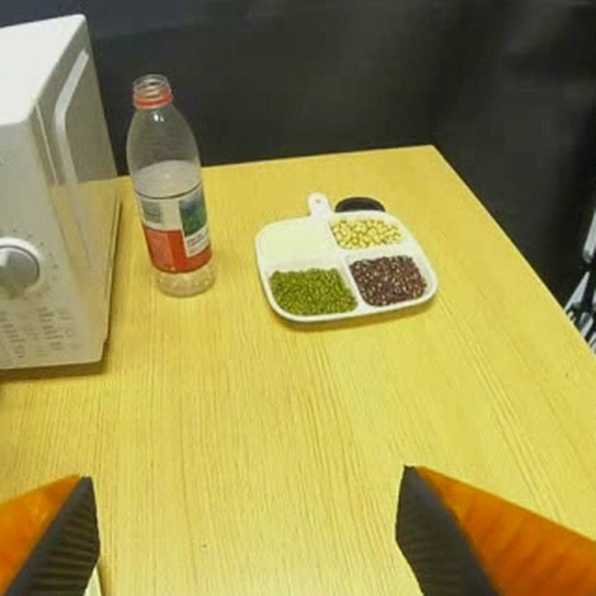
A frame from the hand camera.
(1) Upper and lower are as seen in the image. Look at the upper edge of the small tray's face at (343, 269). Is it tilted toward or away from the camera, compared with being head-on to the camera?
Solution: away from the camera
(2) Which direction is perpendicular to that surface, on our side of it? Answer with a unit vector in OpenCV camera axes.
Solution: (-0.04, -0.71, -0.71)
